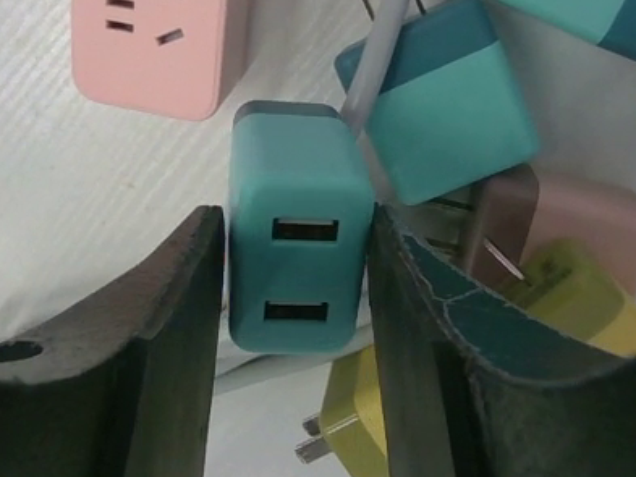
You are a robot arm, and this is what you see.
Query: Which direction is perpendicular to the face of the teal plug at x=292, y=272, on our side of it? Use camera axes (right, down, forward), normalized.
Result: [0.05, 0.49, -0.87]
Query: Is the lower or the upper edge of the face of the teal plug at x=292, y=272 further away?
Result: Lower
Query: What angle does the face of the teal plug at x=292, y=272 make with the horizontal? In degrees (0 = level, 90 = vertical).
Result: 15°
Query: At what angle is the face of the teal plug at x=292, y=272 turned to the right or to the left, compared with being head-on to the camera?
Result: 1° right
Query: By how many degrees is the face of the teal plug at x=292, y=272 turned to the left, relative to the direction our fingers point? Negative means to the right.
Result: -2
